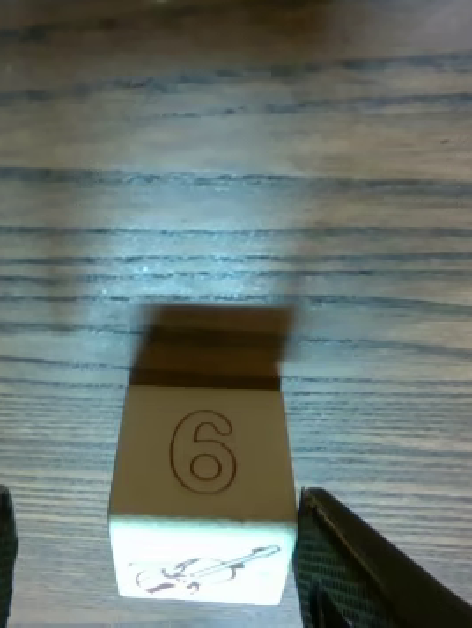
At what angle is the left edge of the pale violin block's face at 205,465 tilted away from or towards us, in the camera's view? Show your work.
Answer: Normal (right, down, forward): [0.08, -0.74, -0.66]
Result: Towards by 3 deg.
